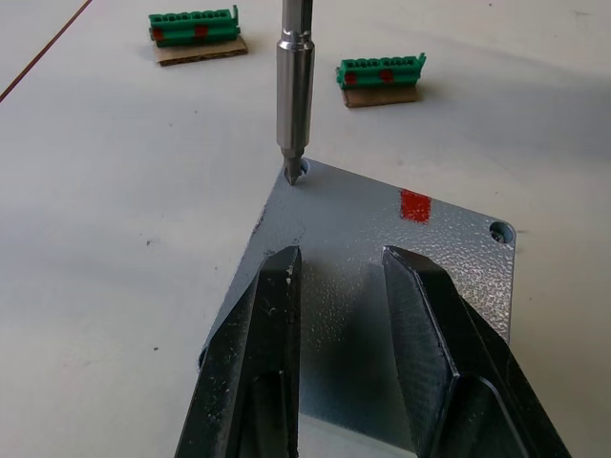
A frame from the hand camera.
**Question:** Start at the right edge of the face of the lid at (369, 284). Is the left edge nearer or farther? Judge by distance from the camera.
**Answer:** Nearer

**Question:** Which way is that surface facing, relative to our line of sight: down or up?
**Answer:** Up

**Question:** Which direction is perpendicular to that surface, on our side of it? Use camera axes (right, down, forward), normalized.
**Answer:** (0.08, -0.44, -0.89)

